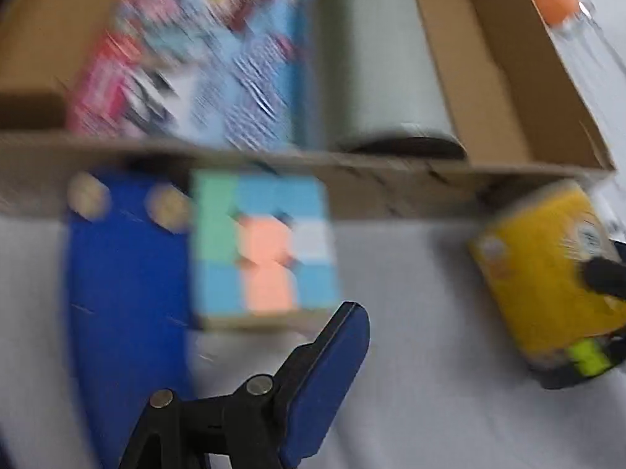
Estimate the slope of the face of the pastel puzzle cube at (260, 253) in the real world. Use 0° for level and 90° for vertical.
1°.
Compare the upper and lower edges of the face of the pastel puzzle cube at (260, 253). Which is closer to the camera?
Lower.
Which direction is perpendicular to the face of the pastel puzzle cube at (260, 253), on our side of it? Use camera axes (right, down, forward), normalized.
(0.23, -0.36, -0.90)
